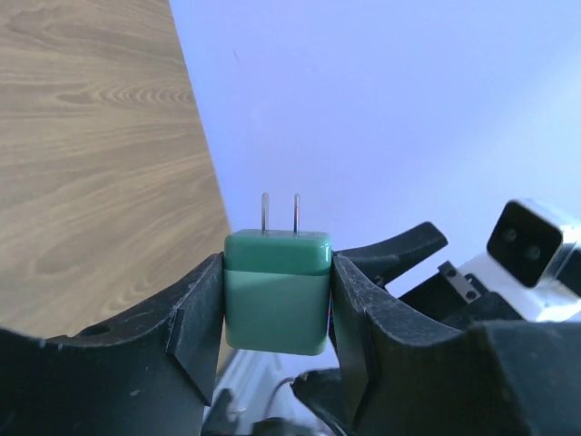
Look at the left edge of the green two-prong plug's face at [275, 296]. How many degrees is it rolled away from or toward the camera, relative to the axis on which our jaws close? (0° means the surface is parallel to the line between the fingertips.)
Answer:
away by 4°
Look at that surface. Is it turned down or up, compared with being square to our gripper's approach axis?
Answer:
up
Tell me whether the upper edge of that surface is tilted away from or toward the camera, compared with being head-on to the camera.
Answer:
toward
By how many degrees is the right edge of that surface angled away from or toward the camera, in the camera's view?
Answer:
toward by 7°
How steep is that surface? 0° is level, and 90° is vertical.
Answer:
79°
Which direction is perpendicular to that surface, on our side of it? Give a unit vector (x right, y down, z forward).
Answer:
x=-0.08, y=0.11, z=-0.99
